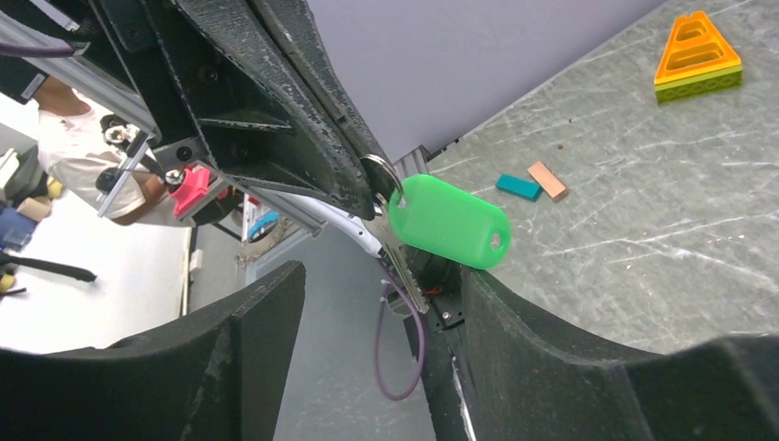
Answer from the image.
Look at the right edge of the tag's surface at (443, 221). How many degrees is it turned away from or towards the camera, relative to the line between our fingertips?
4° away
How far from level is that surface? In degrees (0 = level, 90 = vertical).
55°
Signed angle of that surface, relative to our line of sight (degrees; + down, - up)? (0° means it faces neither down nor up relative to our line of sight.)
9
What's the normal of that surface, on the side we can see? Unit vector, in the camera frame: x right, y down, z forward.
[0.05, 0.16, -0.99]
